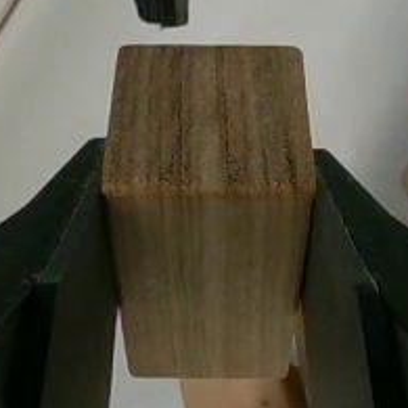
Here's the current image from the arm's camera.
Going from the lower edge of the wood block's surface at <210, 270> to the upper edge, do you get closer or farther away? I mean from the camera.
Closer.
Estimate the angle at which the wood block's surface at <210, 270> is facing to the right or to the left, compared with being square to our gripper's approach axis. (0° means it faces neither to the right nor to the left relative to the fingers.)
0 degrees.
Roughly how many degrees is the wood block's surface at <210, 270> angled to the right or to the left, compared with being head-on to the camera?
0 degrees.
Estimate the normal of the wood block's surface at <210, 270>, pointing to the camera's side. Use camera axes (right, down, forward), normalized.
(-0.01, 0.81, -0.59)
